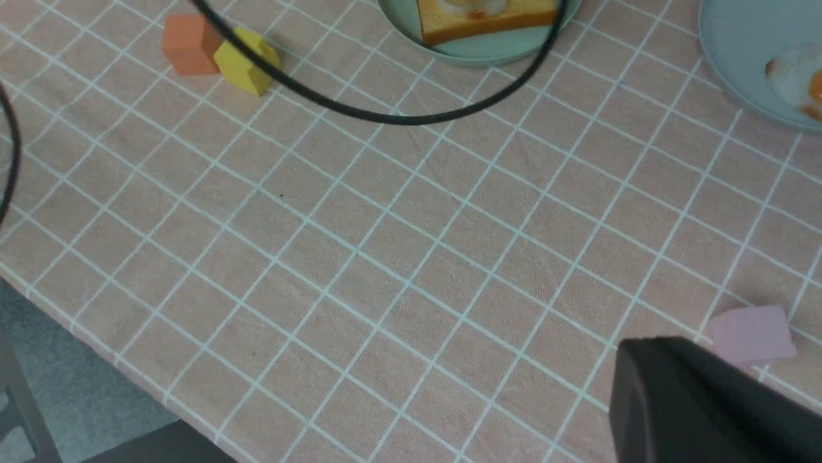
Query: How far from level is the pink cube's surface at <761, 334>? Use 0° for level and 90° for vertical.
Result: 0 degrees
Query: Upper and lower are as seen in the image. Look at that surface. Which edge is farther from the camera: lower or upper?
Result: upper
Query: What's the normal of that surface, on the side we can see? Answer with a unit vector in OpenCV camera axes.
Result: [-0.07, -0.38, -0.92]
